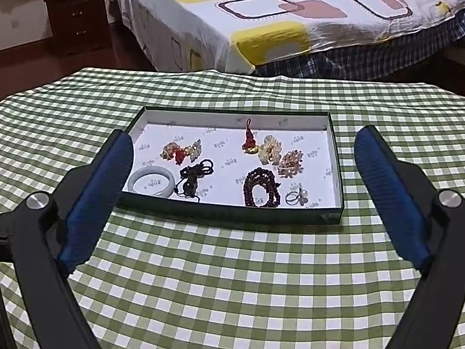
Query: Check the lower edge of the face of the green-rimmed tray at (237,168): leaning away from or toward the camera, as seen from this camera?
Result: Toward the camera
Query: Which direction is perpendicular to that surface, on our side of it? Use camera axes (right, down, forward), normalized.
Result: (-0.06, -0.71, -0.70)
